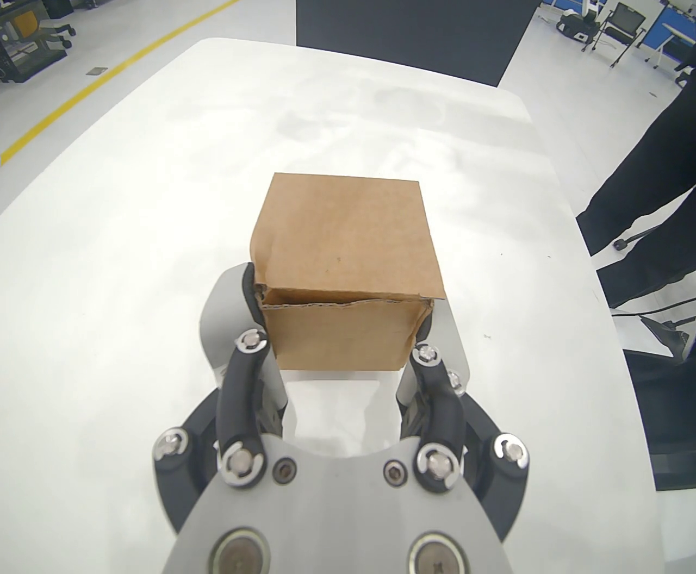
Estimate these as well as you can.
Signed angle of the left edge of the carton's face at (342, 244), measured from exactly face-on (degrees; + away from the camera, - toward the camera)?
-3
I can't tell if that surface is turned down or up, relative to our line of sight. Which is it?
up
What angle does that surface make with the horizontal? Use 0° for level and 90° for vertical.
5 deg
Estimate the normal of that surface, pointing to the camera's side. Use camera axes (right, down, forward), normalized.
(0.05, -0.55, -0.83)
